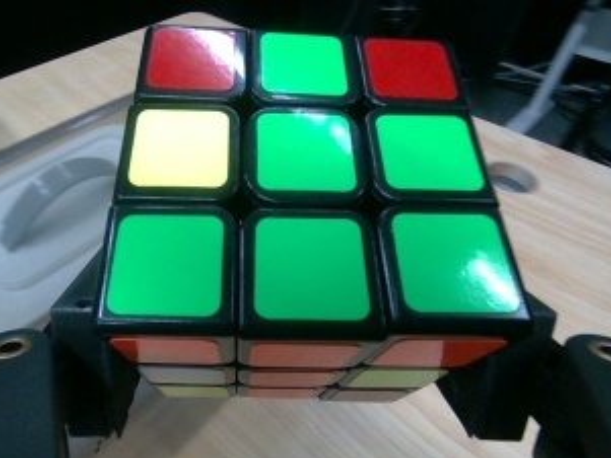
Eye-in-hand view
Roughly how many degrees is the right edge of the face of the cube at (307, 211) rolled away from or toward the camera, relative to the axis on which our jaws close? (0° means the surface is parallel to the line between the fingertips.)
1 deg away from the camera
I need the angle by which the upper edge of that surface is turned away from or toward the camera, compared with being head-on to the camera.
25 deg away from the camera
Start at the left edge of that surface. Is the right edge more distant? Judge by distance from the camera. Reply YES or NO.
YES
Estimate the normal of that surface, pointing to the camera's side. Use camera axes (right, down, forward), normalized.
x=0.18, y=-0.38, z=-0.91
